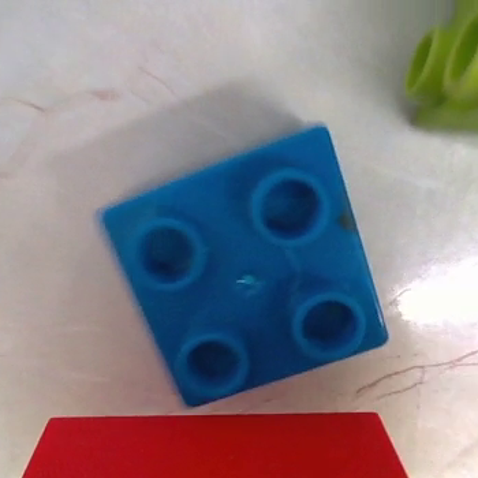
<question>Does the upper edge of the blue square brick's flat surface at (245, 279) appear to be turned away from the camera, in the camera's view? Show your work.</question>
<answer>Normal (right, down, forward): (0.00, 0.09, -1.00)
Result: No</answer>
